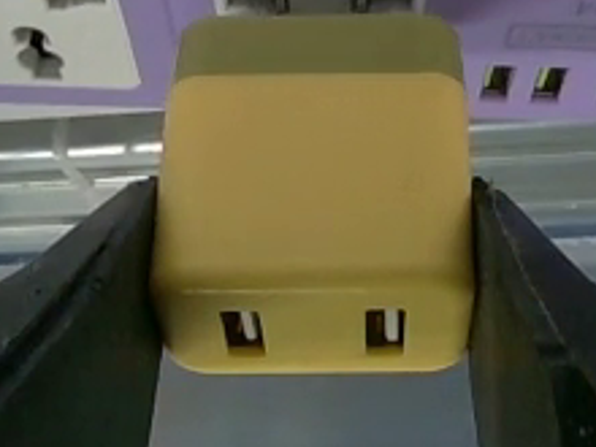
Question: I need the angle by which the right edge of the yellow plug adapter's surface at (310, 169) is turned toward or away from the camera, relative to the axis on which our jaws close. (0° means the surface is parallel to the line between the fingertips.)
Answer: 0 deg.

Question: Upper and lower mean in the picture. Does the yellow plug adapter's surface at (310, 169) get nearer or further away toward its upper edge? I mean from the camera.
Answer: Further away.

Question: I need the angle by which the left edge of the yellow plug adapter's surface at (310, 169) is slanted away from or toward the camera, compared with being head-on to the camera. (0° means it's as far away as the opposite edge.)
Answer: 3 deg away.

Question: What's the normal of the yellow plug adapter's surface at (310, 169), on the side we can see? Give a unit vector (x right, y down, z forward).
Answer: (-0.05, -0.40, -0.91)

